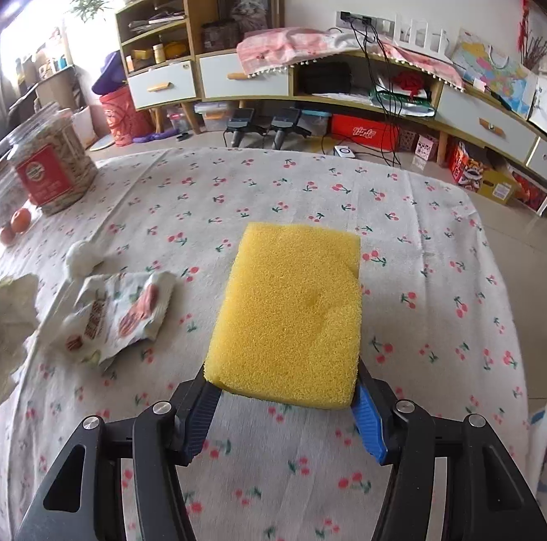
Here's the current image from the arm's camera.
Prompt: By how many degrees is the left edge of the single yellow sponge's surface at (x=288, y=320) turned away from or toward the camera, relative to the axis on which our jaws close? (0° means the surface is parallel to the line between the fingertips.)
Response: Away from the camera by 2 degrees

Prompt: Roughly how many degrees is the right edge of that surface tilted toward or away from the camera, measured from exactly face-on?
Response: Toward the camera by 1 degree

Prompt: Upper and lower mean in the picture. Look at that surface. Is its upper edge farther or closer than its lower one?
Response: Farther

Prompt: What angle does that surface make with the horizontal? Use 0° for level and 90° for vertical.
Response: 0 degrees

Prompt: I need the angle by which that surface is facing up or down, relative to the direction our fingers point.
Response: Up by 45 degrees

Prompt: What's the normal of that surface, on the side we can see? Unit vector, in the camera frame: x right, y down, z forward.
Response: (-0.06, -0.58, -0.81)

